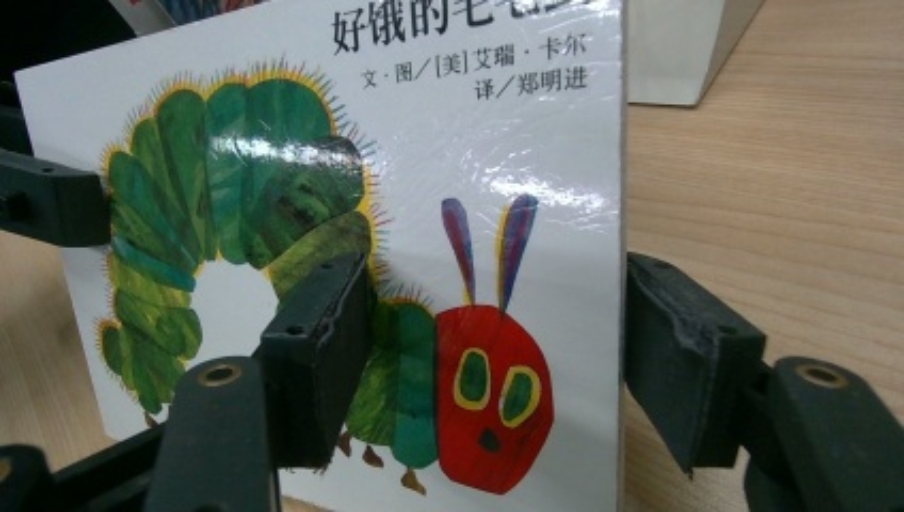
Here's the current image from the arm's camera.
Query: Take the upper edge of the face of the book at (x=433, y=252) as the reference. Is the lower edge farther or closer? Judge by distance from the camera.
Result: Farther.
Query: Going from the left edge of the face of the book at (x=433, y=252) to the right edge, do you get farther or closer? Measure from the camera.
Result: Closer.
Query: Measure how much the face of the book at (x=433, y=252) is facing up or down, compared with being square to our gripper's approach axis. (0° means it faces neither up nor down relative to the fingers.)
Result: 8° up.
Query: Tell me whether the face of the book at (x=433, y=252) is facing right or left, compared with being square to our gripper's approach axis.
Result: Left.
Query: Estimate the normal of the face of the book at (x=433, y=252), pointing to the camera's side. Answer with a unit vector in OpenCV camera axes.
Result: x=-0.47, y=0.16, z=-0.87
